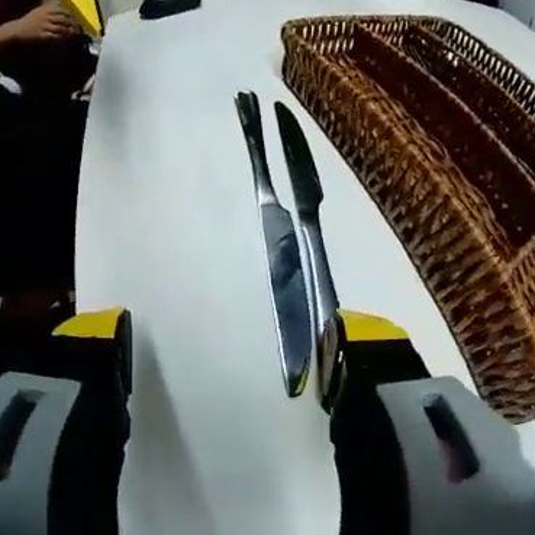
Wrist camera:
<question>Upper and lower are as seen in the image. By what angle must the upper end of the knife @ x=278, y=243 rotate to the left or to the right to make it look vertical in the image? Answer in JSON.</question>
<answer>{"turn": "right", "degrees": 12}</answer>
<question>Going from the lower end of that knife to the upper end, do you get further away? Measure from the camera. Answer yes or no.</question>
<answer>yes</answer>
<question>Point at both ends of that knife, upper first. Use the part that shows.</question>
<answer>x=244, y=92 and x=305, y=394</answer>
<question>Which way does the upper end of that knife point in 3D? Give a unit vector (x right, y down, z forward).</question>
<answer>[-0.16, -0.91, 0.39]</answer>
